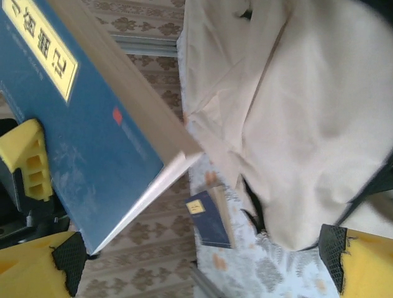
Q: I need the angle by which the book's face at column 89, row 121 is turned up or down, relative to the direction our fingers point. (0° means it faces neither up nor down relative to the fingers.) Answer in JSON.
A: {"direction": "up", "degrees": 8}
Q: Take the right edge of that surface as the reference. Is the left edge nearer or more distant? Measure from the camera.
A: more distant
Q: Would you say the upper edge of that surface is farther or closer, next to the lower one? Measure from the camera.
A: closer
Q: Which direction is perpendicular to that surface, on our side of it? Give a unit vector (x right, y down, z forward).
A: [-0.60, 0.24, -0.76]
